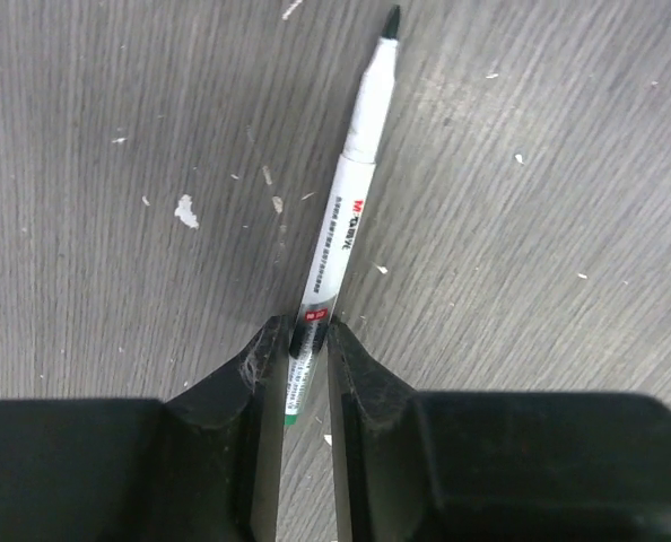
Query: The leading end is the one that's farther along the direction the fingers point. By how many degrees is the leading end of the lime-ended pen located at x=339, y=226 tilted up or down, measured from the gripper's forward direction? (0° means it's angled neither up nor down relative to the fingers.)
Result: up by 65 degrees
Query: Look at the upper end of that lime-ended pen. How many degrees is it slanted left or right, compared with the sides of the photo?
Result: right by 15 degrees
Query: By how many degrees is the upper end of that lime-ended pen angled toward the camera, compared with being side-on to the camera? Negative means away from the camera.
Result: 22
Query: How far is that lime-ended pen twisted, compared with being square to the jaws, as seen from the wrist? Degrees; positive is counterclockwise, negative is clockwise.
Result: -13
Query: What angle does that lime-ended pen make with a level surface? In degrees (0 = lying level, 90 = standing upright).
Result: 4 degrees
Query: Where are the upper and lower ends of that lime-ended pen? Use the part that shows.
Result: x=398, y=6 and x=287, y=424
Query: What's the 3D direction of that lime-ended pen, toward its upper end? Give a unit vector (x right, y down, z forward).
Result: [0.24, -0.88, -0.40]
